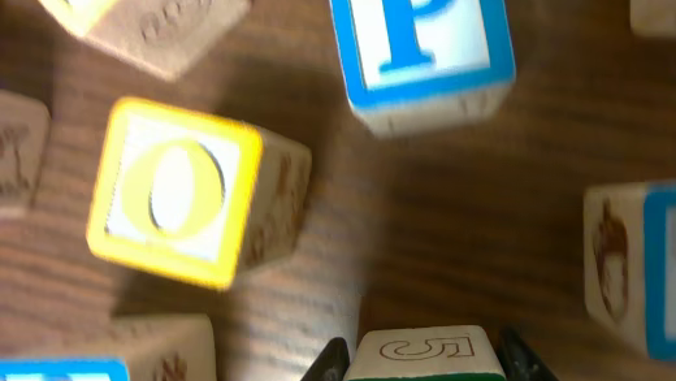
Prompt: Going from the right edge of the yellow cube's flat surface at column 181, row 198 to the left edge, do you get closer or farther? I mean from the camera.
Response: Farther.

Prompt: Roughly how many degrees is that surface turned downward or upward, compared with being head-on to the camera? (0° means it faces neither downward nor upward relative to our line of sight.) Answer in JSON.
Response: {"direction": "none", "degrees": 0}

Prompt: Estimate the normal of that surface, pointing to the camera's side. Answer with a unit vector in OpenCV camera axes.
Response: [-0.23, -0.03, -0.97]

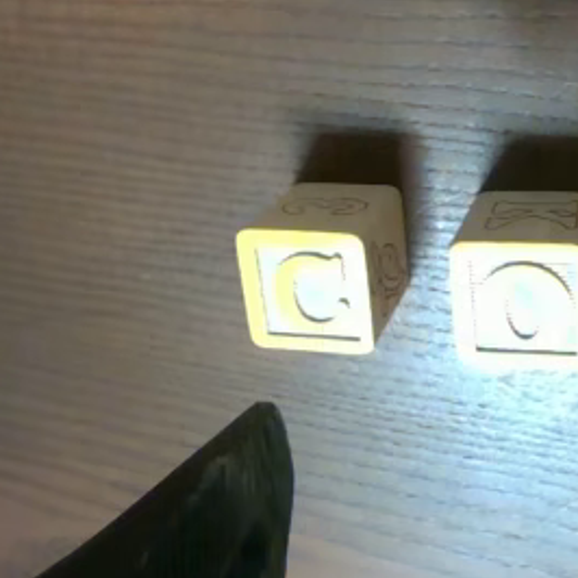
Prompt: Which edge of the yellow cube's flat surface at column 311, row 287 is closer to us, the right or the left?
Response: Right.

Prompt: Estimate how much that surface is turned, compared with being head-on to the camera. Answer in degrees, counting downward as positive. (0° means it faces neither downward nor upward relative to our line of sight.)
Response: 28

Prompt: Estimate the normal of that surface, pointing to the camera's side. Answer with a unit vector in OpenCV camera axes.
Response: [-0.38, 0.44, -0.81]

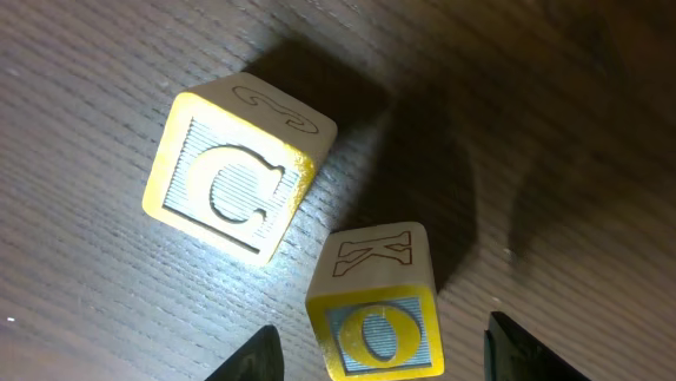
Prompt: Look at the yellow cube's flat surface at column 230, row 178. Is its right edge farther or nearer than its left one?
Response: Nearer.

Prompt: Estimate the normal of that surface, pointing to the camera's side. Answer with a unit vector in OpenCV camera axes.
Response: [-0.12, 0.39, -0.91]

